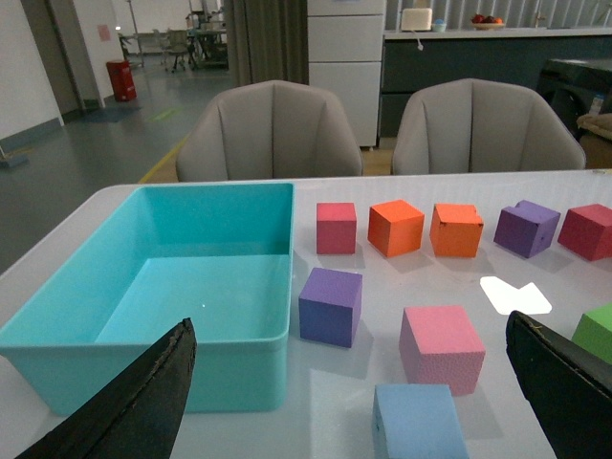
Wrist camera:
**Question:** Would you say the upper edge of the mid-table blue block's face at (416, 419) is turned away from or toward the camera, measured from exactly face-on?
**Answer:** Away

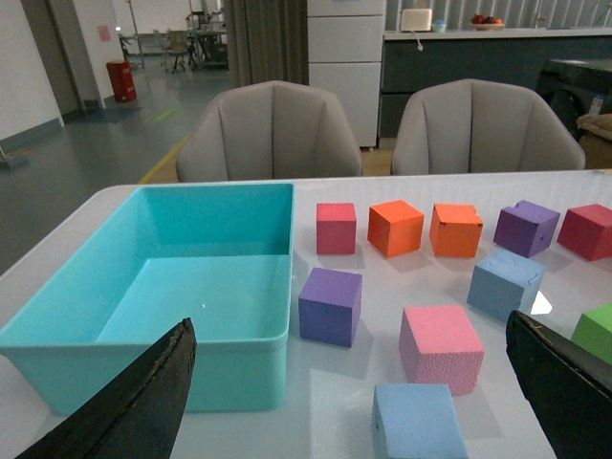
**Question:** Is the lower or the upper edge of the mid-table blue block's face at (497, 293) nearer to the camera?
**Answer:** Upper

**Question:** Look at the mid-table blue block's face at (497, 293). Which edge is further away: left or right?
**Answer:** Left

